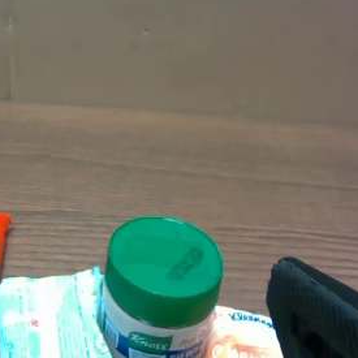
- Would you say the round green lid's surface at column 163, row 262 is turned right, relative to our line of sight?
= Yes.
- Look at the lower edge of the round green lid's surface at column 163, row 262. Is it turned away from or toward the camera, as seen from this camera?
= Toward.
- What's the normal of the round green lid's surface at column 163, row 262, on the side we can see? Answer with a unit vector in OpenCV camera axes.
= [0.15, -0.78, -0.61]
